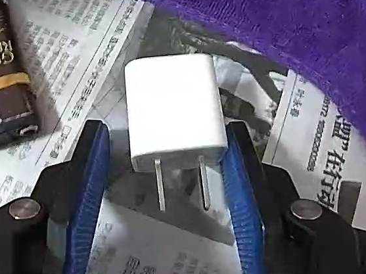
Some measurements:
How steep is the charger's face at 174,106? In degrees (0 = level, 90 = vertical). 3 degrees
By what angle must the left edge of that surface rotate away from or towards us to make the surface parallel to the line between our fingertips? Turn it towards us by 2 degrees
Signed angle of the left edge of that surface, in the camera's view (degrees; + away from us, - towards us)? 1
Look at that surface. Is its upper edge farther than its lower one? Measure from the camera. Yep
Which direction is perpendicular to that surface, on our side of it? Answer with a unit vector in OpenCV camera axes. (0.00, -0.30, -0.95)
